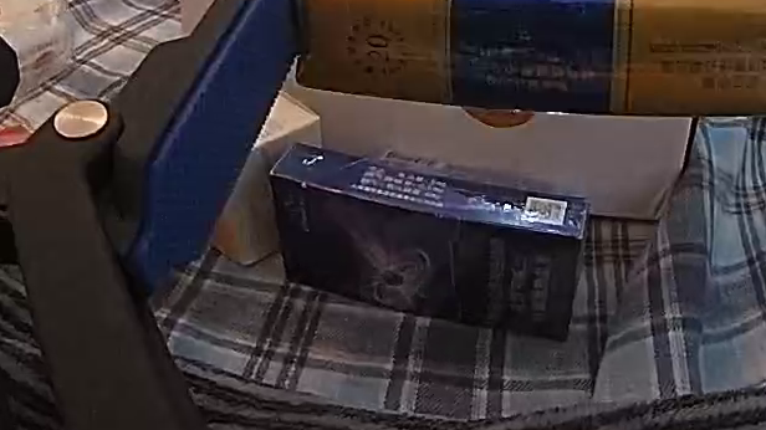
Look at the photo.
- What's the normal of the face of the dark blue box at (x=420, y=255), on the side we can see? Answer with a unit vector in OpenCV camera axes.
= (-0.33, 0.59, -0.73)
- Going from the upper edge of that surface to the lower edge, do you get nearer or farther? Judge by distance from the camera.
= Farther.
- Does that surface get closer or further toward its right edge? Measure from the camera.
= Closer.
